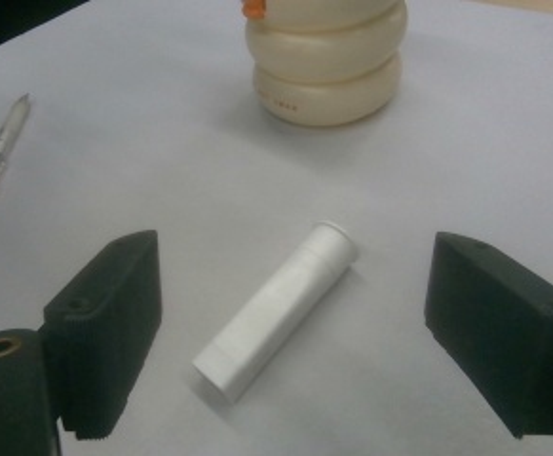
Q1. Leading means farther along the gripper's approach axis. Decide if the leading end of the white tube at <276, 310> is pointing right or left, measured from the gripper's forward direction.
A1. Right.

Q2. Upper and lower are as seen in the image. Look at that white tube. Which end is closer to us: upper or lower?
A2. Lower.

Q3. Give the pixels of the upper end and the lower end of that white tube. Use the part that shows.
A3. <345, 231> and <202, 393>

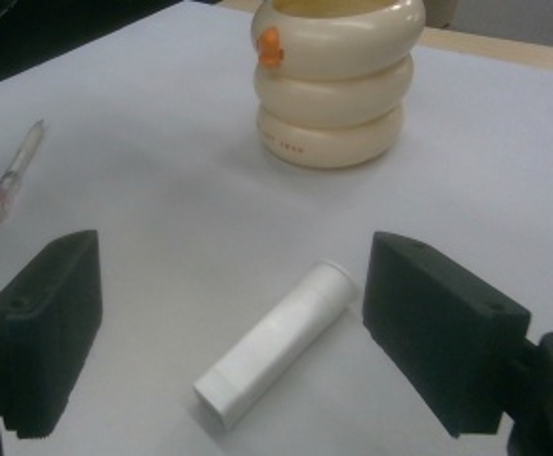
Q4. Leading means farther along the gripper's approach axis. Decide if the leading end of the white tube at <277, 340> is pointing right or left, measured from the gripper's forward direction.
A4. Right.

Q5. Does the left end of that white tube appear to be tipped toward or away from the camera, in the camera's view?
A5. Toward.

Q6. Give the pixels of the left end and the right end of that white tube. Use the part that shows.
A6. <207, 408> and <346, 273>

